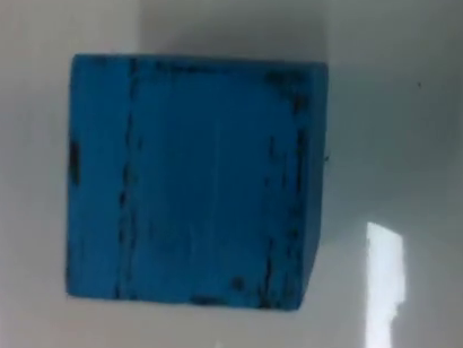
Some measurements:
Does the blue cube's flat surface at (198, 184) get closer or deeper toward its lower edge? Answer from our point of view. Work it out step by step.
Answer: Normal (right, down, forward): x=-0.22, y=0.13, z=-0.97
Result: deeper
